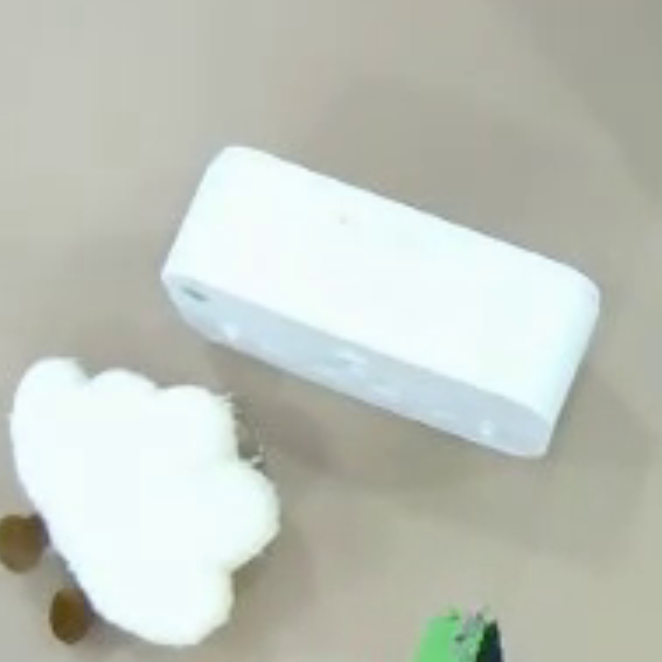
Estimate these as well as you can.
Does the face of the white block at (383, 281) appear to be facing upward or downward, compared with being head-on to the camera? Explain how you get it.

Normal (right, down, forward): x=-0.09, y=-0.32, z=-0.94
Result: Up.

